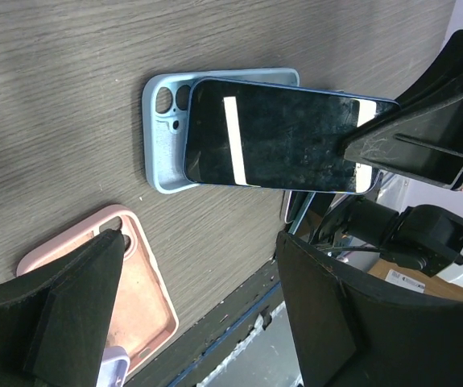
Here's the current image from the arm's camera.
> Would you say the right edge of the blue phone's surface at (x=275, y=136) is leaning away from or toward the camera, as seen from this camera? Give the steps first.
Normal (right, down, forward): x=0.18, y=0.40, z=-0.90
Result: Away
